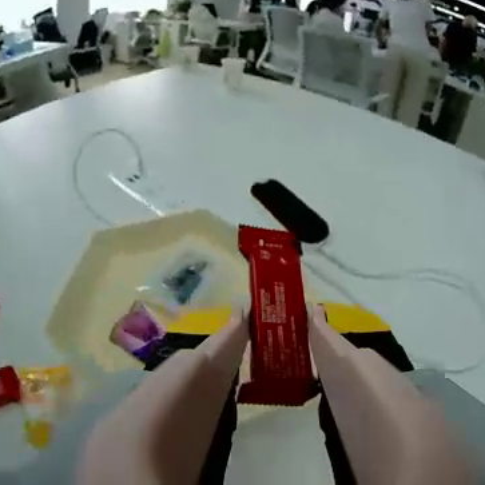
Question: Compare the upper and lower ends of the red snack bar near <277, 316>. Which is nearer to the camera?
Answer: Lower.

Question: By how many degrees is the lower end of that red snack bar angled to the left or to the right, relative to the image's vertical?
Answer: 4 degrees right.

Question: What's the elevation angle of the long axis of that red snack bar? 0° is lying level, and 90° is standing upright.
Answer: 6 degrees.

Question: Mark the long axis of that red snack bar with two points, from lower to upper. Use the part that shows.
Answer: <284, 405> and <270, 224>

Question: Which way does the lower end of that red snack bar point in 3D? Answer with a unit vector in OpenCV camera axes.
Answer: (-0.02, 0.80, -0.60)

